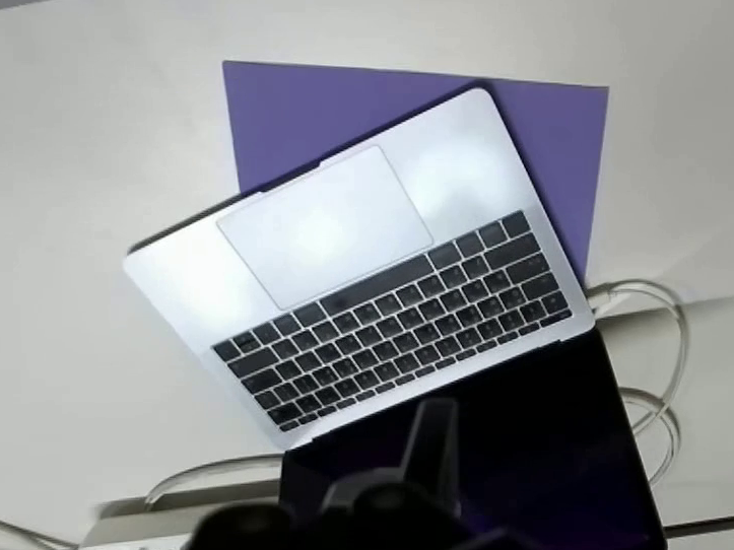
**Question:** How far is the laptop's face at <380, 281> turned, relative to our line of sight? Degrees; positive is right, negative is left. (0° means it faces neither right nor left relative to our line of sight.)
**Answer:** -7

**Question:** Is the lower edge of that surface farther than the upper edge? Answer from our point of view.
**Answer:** yep

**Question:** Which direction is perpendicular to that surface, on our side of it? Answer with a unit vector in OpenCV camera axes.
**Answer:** (-0.13, 0.45, -0.88)

